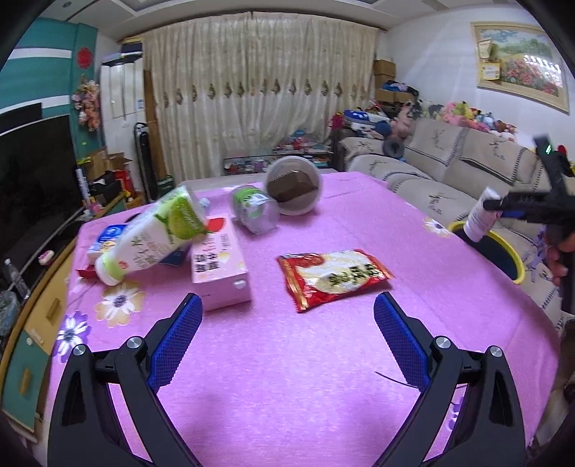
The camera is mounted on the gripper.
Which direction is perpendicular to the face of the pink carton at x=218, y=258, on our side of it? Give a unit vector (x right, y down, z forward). x=0.00, y=-0.84, z=-0.55
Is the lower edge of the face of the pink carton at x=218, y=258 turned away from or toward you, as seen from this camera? toward me
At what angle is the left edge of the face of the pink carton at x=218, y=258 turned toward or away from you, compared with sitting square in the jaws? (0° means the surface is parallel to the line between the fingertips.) away from me by 1 deg
